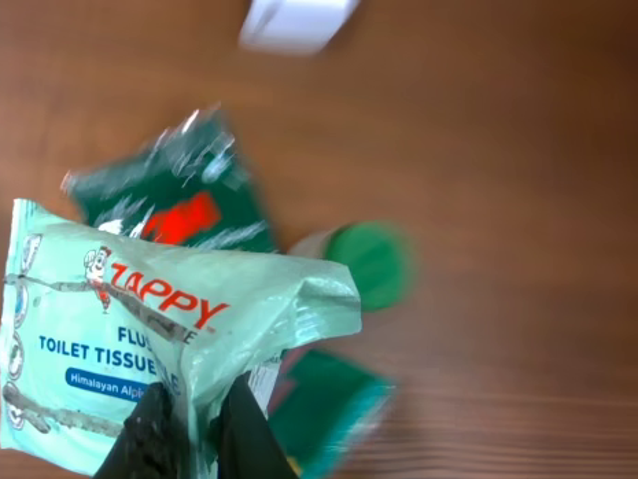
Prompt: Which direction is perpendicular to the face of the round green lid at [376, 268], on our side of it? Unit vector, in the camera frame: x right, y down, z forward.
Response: [0.46, -0.20, -0.87]

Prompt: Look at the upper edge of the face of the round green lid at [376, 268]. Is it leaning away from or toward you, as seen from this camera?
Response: Away from me.

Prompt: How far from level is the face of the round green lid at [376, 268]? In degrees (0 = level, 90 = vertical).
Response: 3 degrees.

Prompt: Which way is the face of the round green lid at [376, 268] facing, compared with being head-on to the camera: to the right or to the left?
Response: To the right.

